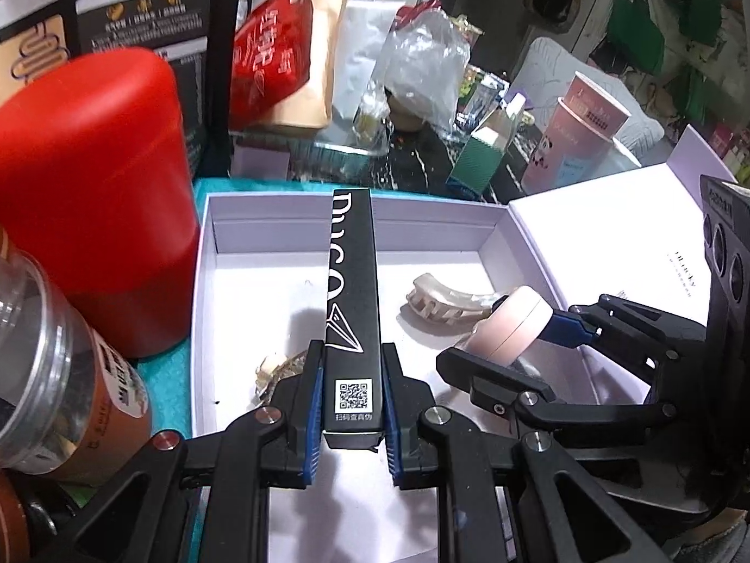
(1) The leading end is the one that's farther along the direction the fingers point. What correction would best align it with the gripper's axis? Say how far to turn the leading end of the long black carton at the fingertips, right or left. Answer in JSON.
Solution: {"turn": "none", "degrees": 0}
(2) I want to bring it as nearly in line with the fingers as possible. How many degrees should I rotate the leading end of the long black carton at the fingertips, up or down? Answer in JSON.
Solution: {"turn": "down", "degrees": 33}
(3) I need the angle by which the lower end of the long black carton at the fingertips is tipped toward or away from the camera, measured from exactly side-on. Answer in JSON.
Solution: {"direction": "toward", "degrees": 38}
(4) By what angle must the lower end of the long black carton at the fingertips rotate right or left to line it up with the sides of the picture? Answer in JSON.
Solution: {"turn": "left", "degrees": 1}
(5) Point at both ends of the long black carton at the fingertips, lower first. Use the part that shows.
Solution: (354, 449) and (351, 189)
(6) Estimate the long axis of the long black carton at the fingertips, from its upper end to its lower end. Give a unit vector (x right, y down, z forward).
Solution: x=0.05, y=0.79, z=-0.62
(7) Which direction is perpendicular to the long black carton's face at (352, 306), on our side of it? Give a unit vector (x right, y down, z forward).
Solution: x=0.02, y=-0.62, z=-0.78
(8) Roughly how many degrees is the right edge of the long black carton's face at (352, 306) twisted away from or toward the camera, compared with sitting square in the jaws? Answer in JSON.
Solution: {"direction": "toward", "degrees": 3}
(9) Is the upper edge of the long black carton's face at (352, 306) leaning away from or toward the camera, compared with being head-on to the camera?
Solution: Away.
